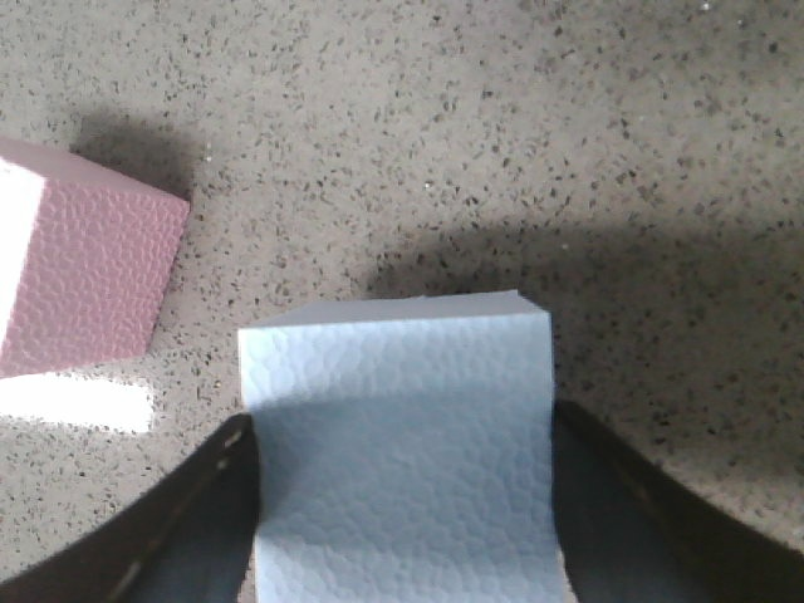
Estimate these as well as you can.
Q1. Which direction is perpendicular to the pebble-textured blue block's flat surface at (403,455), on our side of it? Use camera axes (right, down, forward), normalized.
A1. x=-0.03, y=0.07, z=-1.00

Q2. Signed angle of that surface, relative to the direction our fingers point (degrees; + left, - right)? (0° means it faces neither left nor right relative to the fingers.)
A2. 1

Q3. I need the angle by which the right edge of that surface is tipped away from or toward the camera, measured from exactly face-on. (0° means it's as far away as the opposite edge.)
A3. 2 degrees toward.

